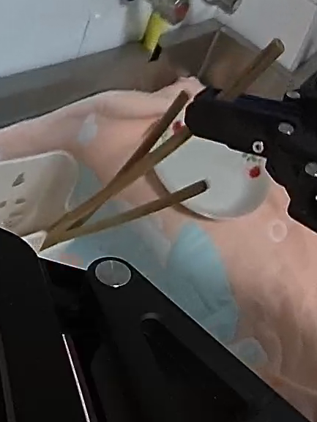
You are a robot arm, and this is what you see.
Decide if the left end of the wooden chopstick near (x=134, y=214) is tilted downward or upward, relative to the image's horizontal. downward
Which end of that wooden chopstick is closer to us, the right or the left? the right end
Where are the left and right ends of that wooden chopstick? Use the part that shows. (x=58, y=238) and (x=208, y=185)
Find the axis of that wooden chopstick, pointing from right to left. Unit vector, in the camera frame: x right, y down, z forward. x=-0.78, y=0.24, z=0.58
